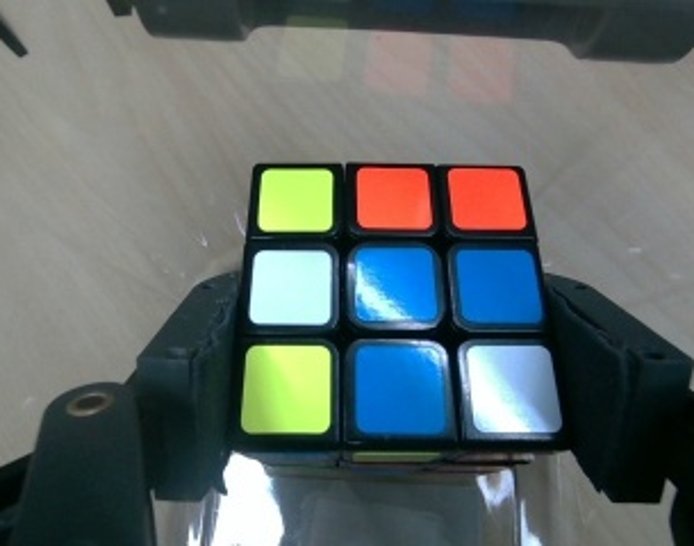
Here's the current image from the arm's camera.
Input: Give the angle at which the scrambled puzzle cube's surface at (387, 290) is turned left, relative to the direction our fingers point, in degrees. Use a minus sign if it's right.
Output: 0
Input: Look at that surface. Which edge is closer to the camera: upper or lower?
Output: the lower edge
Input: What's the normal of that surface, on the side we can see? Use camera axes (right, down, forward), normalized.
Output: x=0.02, y=-0.40, z=-0.92
